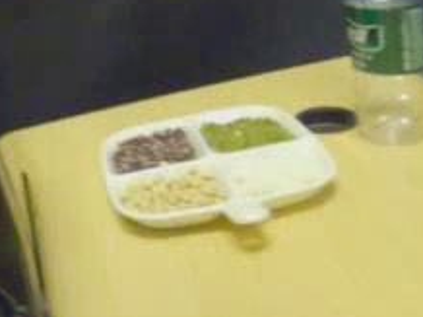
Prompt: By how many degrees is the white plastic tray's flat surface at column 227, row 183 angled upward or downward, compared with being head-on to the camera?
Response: 59 deg up

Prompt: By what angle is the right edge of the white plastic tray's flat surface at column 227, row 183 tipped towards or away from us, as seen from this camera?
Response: 6 deg towards

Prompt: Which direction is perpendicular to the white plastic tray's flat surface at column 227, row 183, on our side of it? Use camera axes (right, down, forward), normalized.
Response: (-0.08, -0.88, -0.47)

